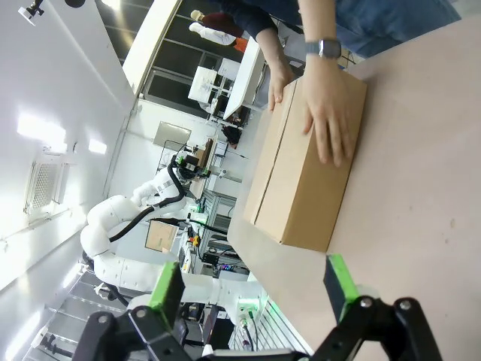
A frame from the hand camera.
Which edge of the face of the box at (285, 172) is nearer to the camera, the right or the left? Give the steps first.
Normal (right, down, forward): x=-0.92, y=-0.29, z=-0.27
Result: Right.

